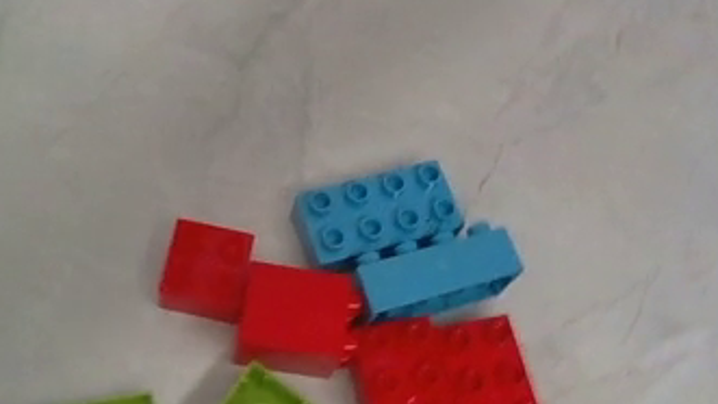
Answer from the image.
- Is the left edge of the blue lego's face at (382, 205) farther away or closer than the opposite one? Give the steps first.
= Normal (right, down, forward): (0.19, -0.44, -0.88)
Result: Closer.
